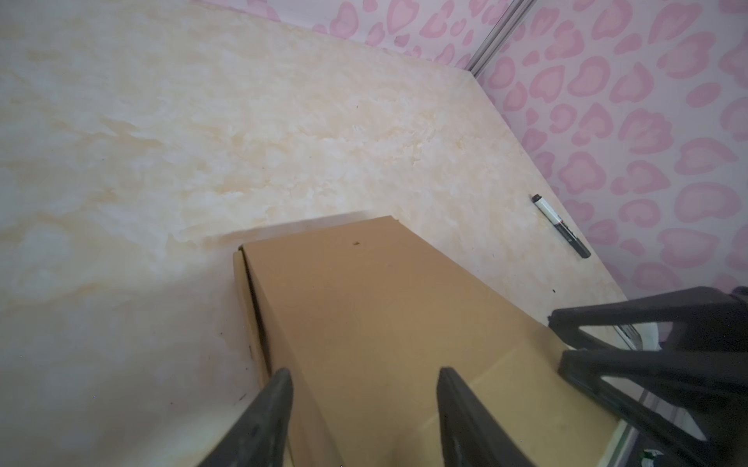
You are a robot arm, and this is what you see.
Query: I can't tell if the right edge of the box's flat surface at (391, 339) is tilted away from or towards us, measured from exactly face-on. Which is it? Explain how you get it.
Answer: Normal (right, down, forward): x=0.13, y=-0.88, z=-0.45
Result: Away
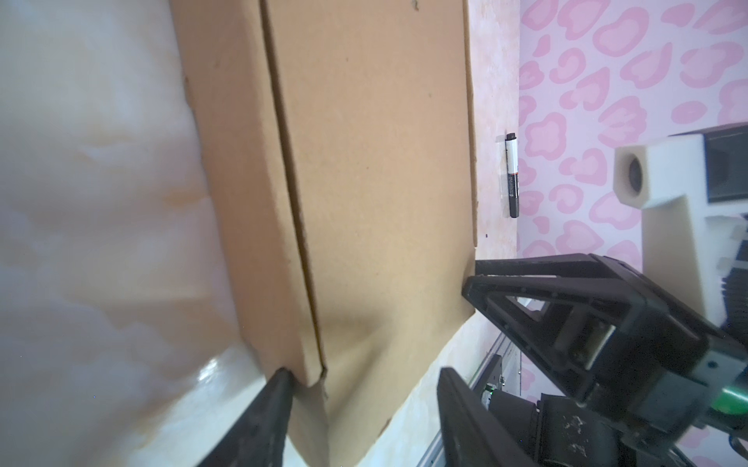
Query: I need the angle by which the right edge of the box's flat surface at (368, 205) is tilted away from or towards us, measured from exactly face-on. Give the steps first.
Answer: Normal (right, down, forward): x=0.78, y=0.06, z=-0.63
Result: Away by 50°
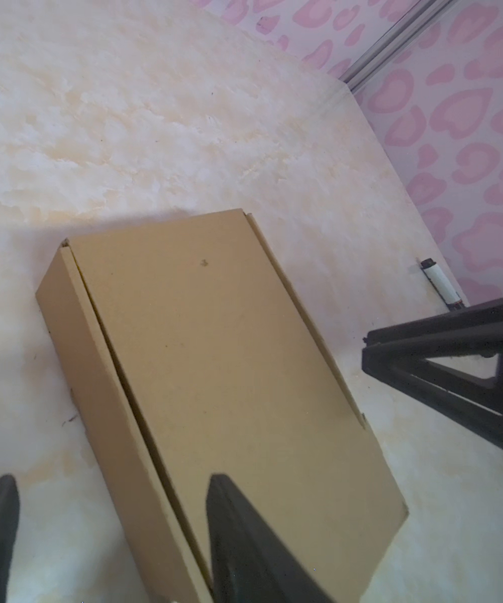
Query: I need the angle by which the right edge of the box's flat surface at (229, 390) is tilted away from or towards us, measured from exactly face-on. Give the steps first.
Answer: Normal (right, down, forward): x=0.72, y=-0.40, z=-0.57
Result: Away by 45°
